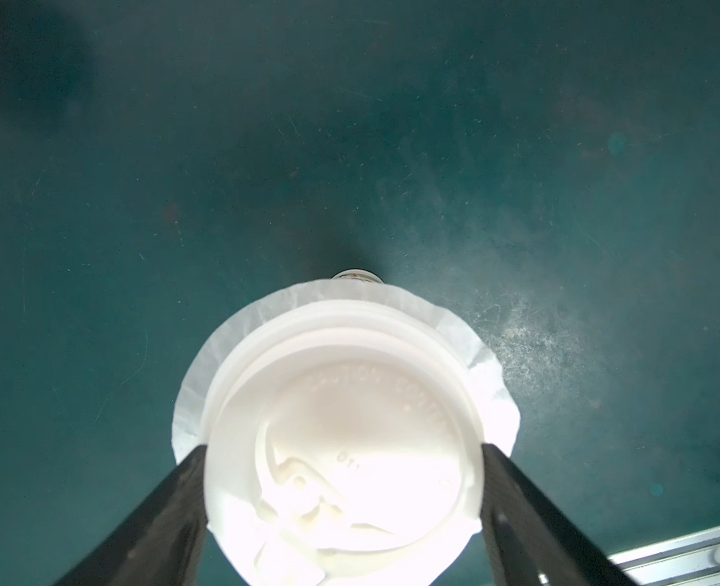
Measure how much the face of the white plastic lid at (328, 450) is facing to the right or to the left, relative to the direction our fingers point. 4 deg left
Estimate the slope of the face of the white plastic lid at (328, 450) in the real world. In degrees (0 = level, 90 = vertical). 13 deg
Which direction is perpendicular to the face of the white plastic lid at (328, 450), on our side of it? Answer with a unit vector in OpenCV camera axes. x=-0.01, y=0.01, z=-1.00
